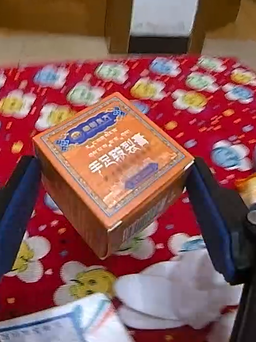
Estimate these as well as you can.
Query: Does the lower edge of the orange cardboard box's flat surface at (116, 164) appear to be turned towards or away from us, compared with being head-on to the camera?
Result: Towards.
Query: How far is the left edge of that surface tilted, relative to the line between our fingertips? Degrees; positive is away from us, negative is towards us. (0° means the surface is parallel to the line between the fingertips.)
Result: -3
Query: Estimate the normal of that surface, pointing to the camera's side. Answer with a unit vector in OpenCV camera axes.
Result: x=0.09, y=-0.49, z=-0.87
